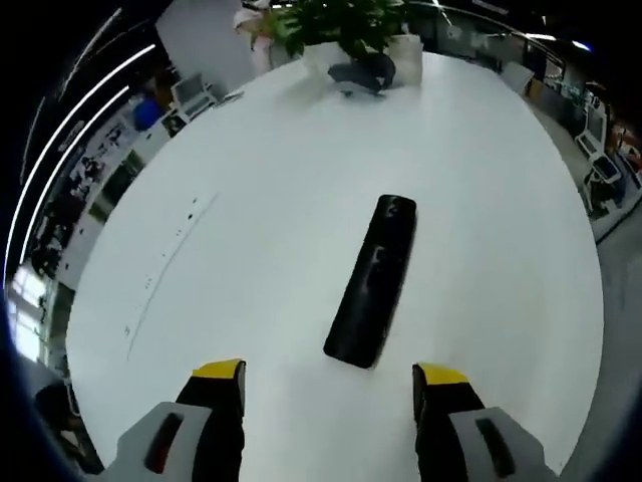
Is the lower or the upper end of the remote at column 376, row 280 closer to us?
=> Lower
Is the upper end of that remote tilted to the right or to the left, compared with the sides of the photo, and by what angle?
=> Right by 17°
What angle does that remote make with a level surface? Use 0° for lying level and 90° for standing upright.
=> 1°
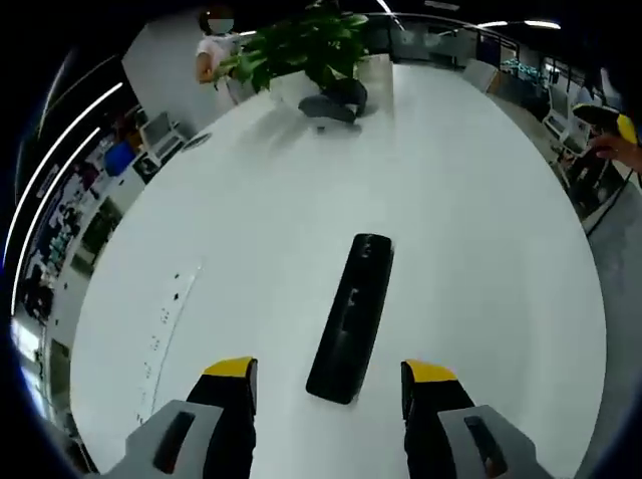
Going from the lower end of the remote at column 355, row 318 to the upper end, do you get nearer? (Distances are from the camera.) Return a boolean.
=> False
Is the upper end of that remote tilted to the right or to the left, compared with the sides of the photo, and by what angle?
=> Right by 14°
